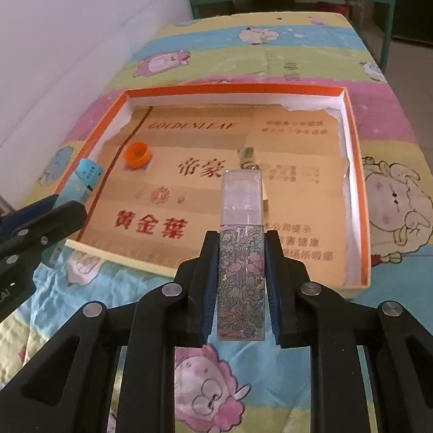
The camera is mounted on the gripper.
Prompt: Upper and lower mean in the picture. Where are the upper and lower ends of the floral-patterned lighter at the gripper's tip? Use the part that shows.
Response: (x=241, y=168) and (x=242, y=342)

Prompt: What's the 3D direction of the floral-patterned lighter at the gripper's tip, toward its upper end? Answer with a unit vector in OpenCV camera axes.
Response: x=0.04, y=-0.93, z=0.37

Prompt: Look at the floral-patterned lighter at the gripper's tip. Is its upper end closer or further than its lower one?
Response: further

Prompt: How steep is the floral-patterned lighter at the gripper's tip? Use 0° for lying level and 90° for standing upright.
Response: 9°

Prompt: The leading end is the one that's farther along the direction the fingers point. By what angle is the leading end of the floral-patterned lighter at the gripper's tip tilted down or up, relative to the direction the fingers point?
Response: up by 43°

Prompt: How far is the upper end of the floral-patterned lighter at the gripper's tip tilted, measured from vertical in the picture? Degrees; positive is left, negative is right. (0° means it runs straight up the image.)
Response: 0

